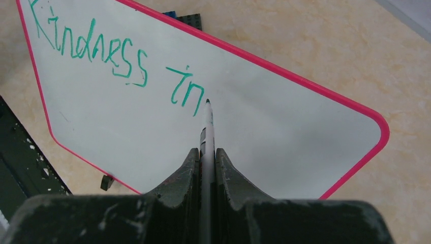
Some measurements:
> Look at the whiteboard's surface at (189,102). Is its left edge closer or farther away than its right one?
Farther away
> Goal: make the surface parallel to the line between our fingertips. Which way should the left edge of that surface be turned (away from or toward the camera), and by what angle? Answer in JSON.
{"turn": "toward", "degrees": 23}
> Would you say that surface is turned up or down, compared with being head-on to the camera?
Down
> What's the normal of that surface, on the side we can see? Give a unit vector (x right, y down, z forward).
(-0.39, 0.48, -0.79)
